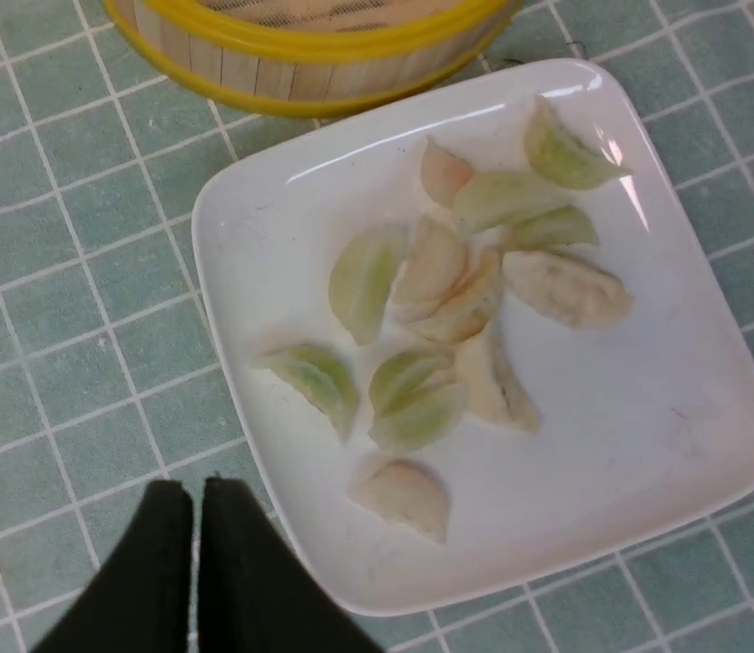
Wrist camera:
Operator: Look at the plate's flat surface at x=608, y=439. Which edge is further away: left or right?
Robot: the right edge
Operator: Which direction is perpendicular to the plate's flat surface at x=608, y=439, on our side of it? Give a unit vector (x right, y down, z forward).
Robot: (0.21, -0.17, -0.96)
